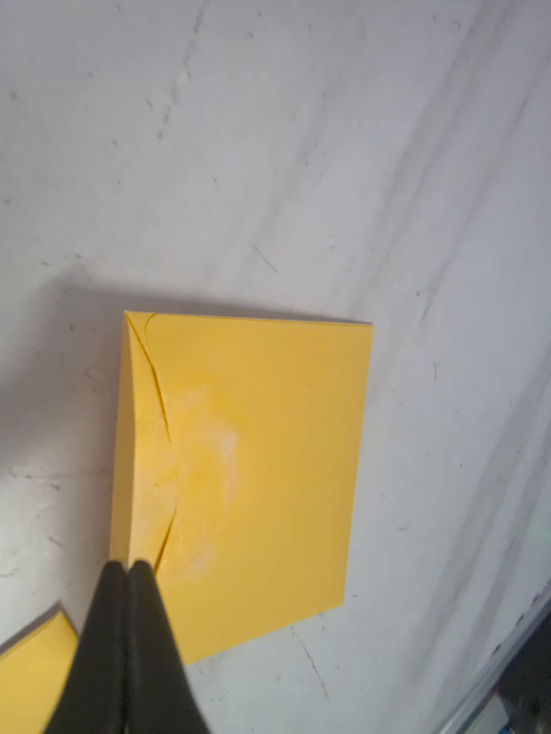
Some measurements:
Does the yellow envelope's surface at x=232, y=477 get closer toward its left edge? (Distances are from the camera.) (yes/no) yes
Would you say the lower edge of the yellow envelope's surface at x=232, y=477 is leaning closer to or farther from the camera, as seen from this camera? farther from the camera
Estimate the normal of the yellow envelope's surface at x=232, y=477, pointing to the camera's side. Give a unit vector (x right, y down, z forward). [0.72, 0.12, -0.69]
